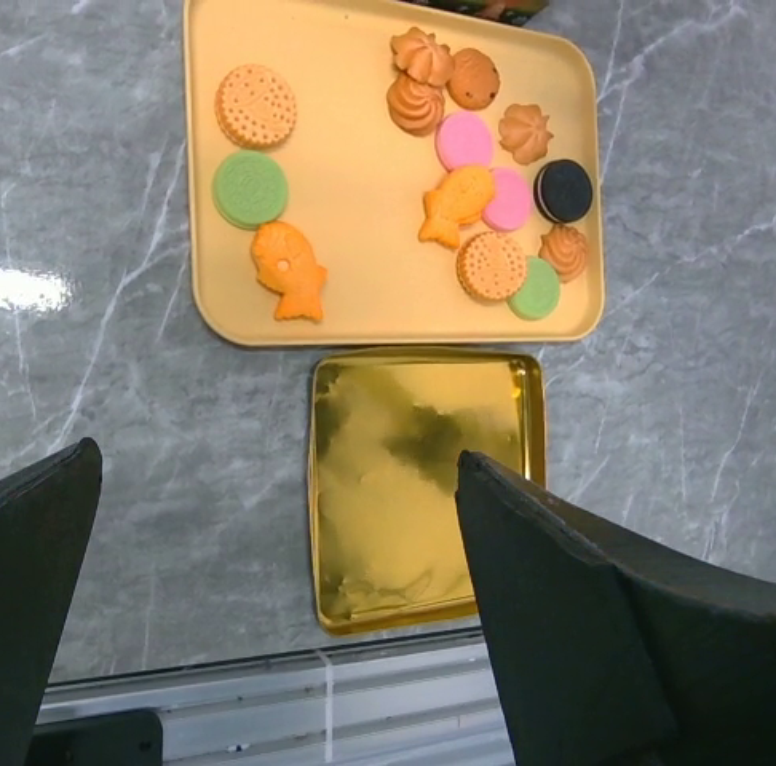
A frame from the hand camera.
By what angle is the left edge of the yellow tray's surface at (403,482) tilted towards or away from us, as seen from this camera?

towards by 31°

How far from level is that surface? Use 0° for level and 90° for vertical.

0°

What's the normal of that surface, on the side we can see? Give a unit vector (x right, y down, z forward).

[0.49, -0.01, -0.87]

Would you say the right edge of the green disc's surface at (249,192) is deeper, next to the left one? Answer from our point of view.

yes

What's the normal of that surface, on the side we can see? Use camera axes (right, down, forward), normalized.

[0.48, -0.01, -0.88]

